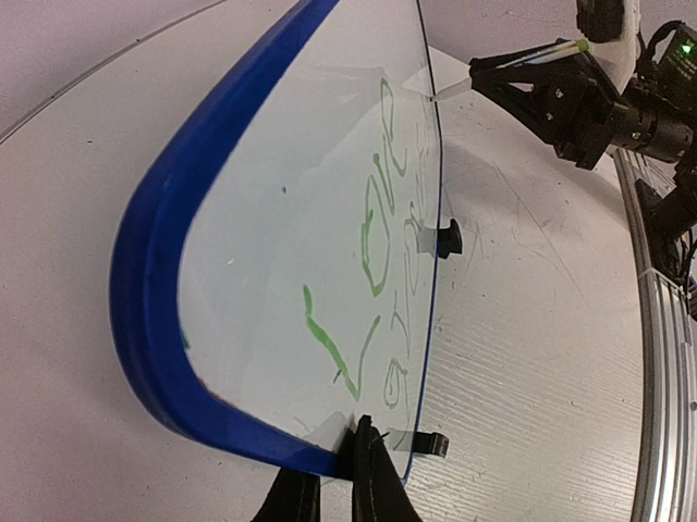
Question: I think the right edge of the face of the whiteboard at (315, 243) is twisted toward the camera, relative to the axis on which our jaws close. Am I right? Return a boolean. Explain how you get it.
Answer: Normal (right, down, forward): [0.94, 0.01, -0.34]
Line between the fingertips: [1.00, 0.00, 0.02]
Result: false

